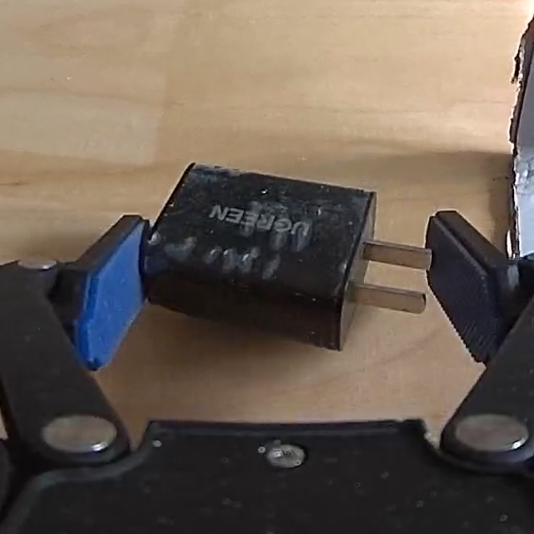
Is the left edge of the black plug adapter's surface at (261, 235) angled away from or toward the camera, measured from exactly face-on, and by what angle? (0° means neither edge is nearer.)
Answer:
away by 6°
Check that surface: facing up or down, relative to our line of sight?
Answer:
up
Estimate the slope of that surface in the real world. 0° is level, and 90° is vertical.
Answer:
1°
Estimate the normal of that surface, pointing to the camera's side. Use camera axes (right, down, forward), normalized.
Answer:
(-0.08, -0.54, -0.84)
